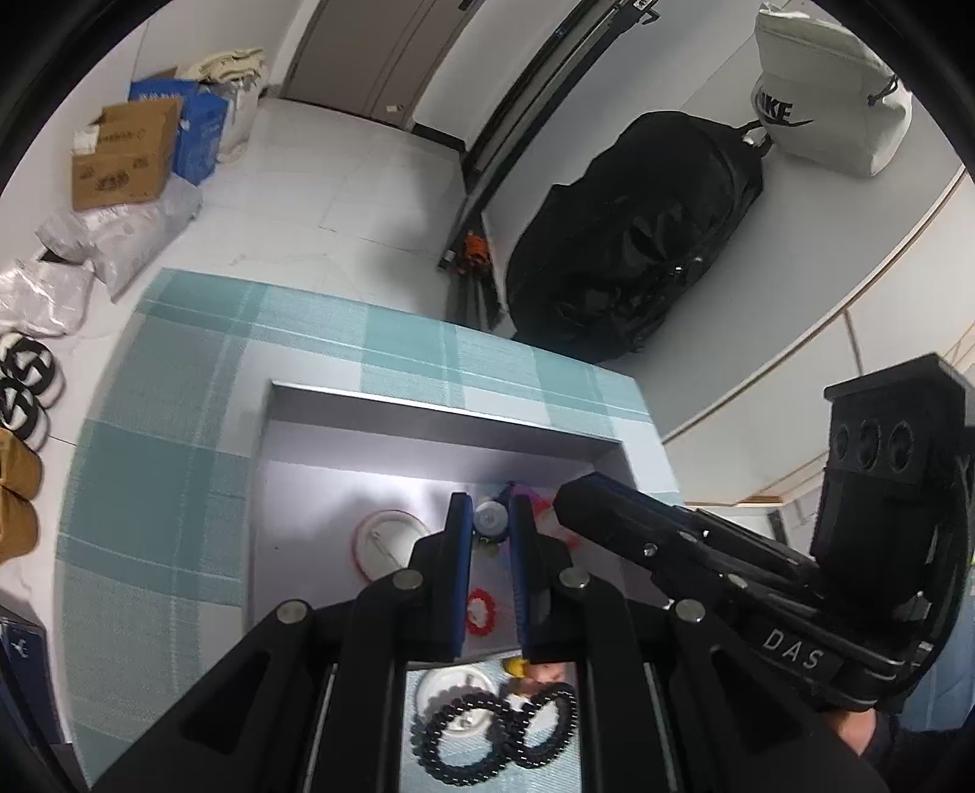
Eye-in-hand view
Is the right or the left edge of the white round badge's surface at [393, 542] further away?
Right.

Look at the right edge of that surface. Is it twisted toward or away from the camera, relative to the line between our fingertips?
Away.

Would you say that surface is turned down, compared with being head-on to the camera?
No.

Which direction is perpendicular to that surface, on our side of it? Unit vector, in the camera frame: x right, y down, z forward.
x=0.49, y=-0.59, z=-0.64

